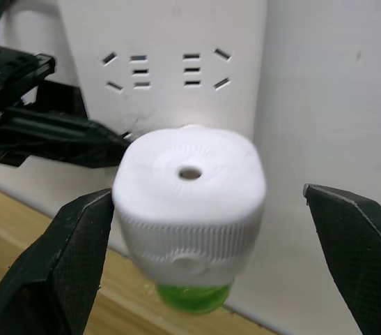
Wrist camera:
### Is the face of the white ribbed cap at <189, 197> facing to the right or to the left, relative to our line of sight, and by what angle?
2° left

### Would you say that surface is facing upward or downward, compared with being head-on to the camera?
up

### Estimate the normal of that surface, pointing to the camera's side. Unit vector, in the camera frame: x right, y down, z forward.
[-0.02, -0.75, -0.66]

